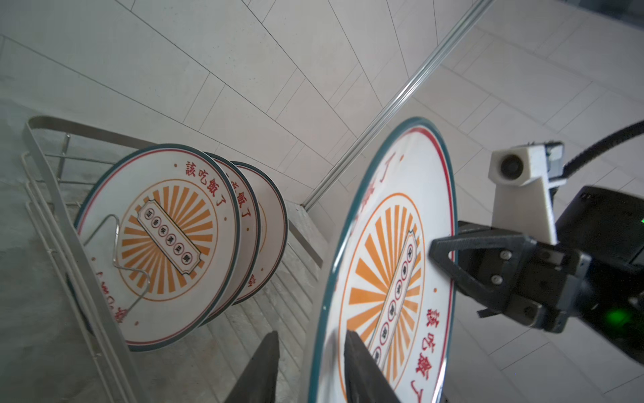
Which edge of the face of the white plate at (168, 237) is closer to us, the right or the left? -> Right.
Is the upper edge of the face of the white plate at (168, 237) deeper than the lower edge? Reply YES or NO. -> YES
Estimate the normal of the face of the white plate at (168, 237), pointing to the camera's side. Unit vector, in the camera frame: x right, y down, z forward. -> [-0.11, -0.27, -0.96]
